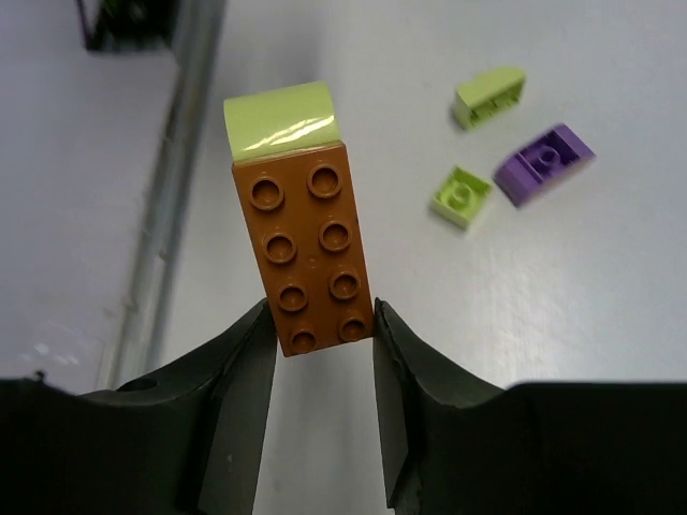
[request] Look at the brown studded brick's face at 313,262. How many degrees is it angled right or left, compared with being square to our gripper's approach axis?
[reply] 7 degrees right
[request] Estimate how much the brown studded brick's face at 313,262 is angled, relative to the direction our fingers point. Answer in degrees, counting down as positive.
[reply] -33
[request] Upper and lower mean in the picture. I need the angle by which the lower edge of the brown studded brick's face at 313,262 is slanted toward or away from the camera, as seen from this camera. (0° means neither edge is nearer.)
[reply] 18 degrees away
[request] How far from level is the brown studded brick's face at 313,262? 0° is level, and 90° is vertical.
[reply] 38 degrees
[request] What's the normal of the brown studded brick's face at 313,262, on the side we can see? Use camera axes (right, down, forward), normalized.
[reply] x=0.10, y=0.29, z=-0.95
